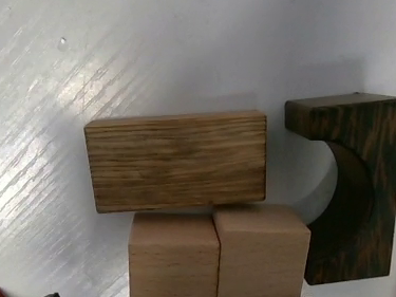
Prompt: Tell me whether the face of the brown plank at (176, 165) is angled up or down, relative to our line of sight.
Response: Down.

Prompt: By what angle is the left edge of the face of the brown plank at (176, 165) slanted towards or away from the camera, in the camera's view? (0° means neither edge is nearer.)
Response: 3° towards.

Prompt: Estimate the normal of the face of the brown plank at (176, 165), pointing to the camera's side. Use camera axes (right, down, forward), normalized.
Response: [0.09, 0.16, -0.98]

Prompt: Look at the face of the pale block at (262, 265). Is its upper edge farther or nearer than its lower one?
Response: Nearer.

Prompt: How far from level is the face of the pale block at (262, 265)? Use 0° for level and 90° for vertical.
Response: 5°.

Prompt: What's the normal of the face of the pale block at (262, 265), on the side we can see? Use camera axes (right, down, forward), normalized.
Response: [0.04, 0.10, -0.99]

